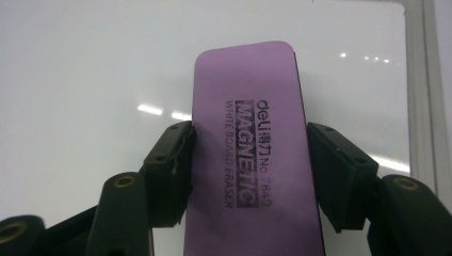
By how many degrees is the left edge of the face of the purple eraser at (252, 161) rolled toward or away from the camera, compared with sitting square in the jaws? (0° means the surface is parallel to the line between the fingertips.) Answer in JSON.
{"direction": "away", "degrees": 11}
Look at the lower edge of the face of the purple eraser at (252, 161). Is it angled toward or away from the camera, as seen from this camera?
toward
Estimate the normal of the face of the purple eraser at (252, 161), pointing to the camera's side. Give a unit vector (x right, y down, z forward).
[-0.18, -0.33, -0.93]
